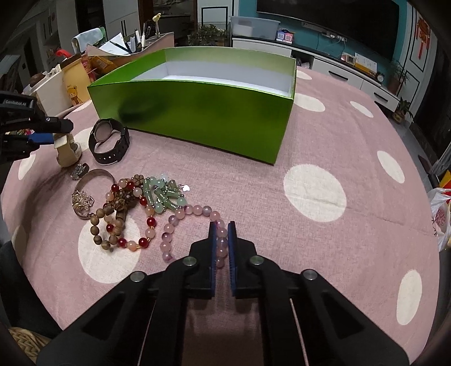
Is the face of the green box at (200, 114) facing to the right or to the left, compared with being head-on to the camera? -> To the left.
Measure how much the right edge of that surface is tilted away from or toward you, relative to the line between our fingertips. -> 21° toward me.
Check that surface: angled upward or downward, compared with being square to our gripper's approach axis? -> Downward.
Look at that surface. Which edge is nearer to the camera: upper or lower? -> The upper edge.
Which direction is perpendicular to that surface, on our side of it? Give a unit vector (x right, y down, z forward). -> x=-0.35, y=0.76, z=-0.55
